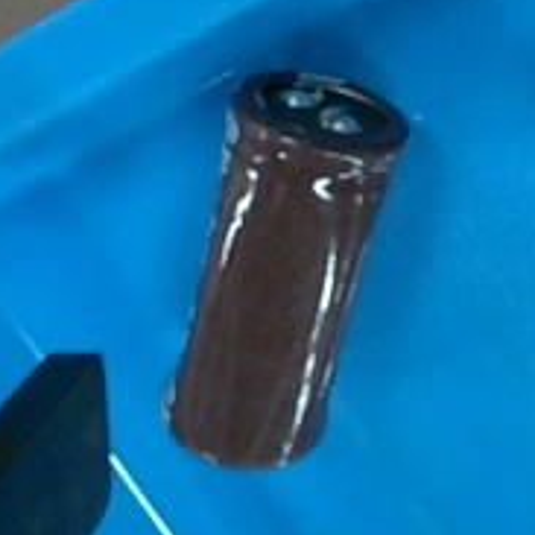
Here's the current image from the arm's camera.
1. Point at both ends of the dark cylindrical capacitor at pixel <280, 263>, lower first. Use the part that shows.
<232, 465> and <323, 77>
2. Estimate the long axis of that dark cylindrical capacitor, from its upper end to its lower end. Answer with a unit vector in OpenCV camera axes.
(-0.18, 0.86, 0.48)
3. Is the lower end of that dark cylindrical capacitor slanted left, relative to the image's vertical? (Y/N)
Y
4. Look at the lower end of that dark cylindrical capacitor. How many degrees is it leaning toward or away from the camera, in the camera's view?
Away from the camera by 29°.
